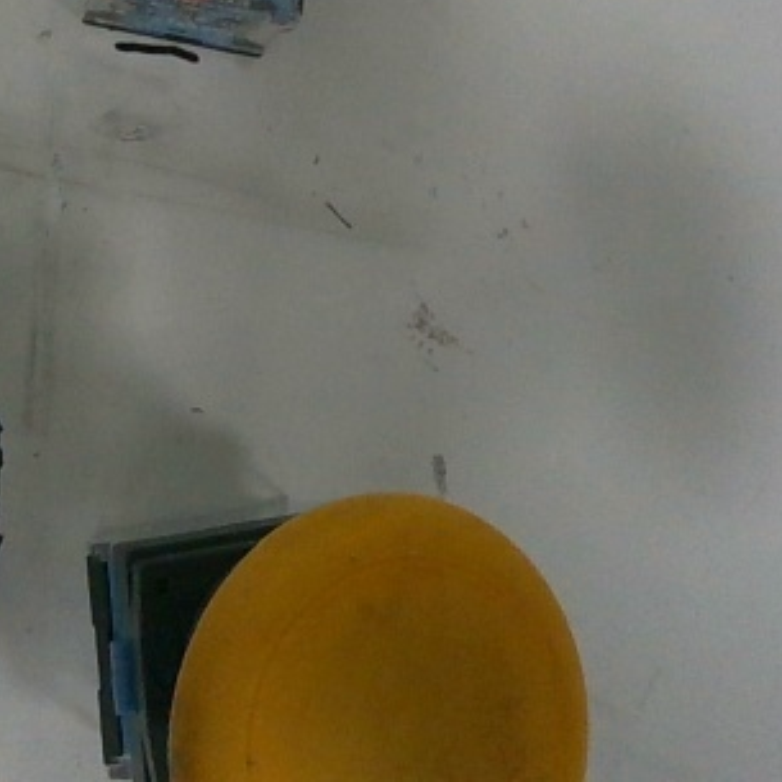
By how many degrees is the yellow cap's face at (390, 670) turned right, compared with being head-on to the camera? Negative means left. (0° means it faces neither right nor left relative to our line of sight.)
20
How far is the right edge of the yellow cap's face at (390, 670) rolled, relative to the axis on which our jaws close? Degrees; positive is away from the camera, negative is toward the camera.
14
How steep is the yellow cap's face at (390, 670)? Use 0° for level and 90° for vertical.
4°
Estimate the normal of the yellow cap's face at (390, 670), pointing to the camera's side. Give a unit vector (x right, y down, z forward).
(0.33, -0.13, -0.93)
